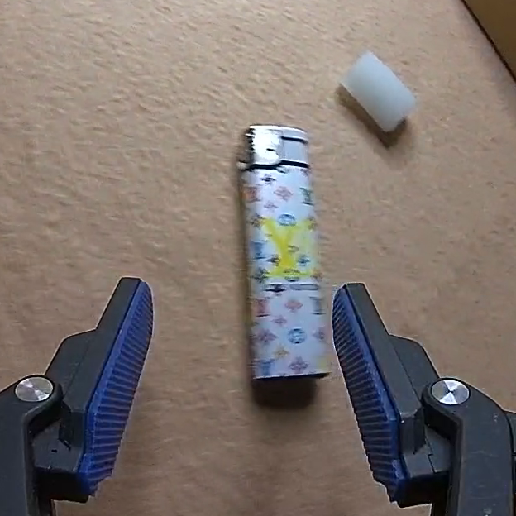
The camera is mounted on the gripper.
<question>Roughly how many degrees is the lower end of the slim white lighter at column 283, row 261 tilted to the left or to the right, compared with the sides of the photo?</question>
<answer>5 degrees right.</answer>
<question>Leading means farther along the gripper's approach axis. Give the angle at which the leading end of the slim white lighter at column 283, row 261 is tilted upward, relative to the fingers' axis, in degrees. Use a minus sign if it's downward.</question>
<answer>49</answer>
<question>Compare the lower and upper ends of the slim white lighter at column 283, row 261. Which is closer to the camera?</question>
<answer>Lower.</answer>
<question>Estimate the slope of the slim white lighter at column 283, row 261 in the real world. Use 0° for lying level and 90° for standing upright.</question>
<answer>0 degrees.</answer>
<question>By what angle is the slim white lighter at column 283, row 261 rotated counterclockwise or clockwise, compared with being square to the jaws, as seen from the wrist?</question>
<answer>4 degrees CCW.</answer>
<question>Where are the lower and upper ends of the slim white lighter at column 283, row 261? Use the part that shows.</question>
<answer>column 294, row 399 and column 270, row 123</answer>
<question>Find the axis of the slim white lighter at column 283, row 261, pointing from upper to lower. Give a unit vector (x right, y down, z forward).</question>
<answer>(0.07, 0.97, -0.25)</answer>
